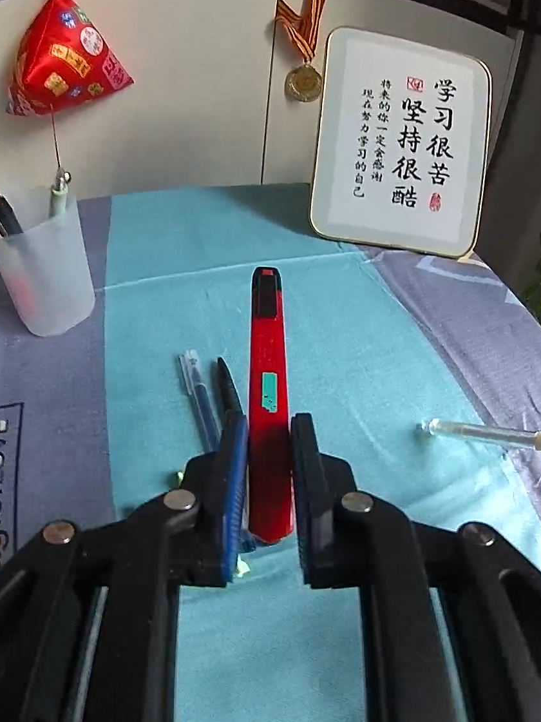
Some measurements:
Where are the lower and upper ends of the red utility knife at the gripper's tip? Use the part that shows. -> (273, 543) and (265, 267)
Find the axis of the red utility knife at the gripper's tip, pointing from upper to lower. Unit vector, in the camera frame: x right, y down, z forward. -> (0.02, 0.81, -0.59)
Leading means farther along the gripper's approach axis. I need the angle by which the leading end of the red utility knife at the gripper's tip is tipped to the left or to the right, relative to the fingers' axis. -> left by 2 deg
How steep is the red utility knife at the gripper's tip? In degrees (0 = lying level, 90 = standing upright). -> 5 deg
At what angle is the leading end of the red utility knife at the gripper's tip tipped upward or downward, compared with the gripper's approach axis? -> up by 33 deg
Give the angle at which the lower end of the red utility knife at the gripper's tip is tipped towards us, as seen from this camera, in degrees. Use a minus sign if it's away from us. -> 34
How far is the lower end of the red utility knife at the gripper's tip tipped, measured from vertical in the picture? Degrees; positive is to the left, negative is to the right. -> -2
